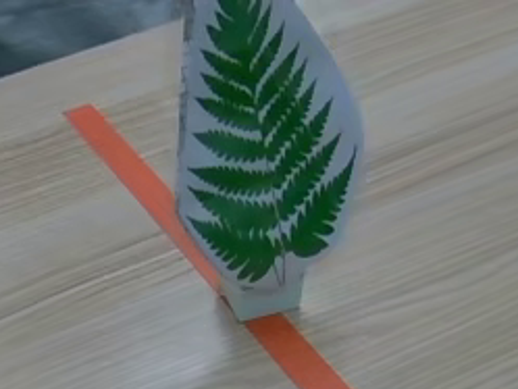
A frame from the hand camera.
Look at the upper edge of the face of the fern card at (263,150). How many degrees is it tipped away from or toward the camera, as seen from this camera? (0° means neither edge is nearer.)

Toward the camera by 19°

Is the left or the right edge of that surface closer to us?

The left edge

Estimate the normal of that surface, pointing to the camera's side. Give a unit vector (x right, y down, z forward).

x=0.20, y=0.36, z=-0.91

